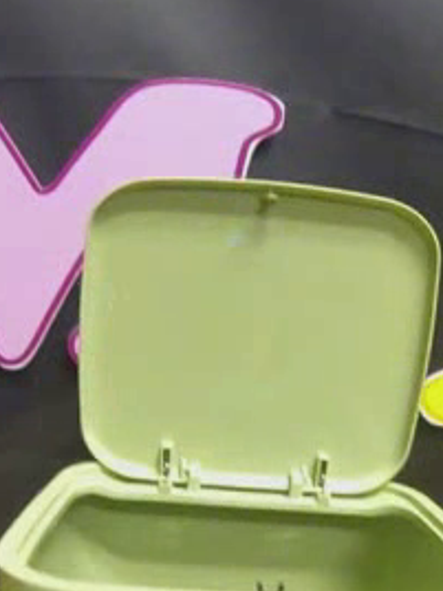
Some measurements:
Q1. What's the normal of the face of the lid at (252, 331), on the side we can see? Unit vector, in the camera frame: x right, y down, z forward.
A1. [0.04, -0.01, -1.00]

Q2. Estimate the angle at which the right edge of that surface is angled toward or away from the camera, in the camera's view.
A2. Away from the camera by 5 degrees

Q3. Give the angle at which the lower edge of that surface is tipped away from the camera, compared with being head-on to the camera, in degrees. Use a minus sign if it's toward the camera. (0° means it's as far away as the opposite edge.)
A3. 3

